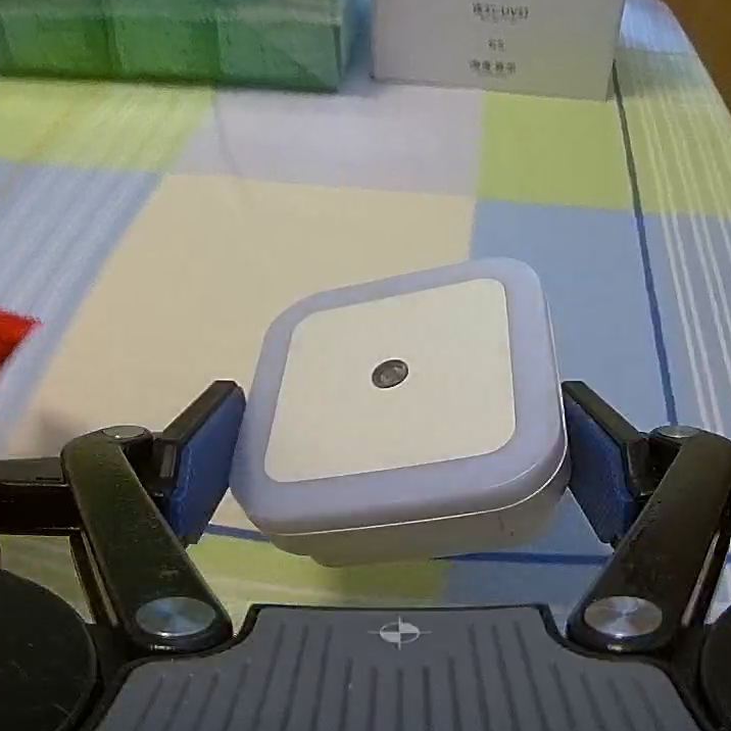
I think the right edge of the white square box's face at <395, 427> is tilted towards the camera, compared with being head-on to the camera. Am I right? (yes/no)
yes
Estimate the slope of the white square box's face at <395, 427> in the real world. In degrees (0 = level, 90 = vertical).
20 degrees
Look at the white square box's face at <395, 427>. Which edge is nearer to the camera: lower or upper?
the lower edge
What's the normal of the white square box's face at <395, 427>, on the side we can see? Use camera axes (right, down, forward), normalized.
x=-0.32, y=-0.66, z=-0.68
